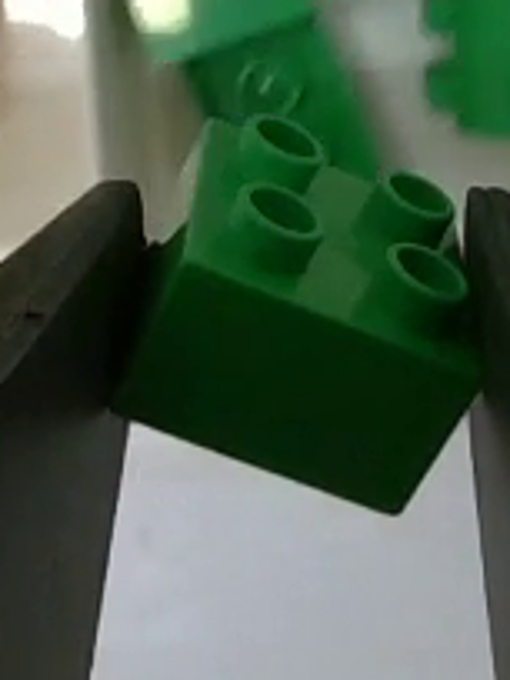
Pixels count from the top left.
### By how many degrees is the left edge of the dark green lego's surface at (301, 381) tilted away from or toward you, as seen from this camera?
7 degrees away

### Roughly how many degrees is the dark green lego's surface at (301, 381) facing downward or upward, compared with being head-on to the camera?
37 degrees down

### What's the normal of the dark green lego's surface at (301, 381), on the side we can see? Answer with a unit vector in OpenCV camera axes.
[-0.13, 0.58, -0.80]

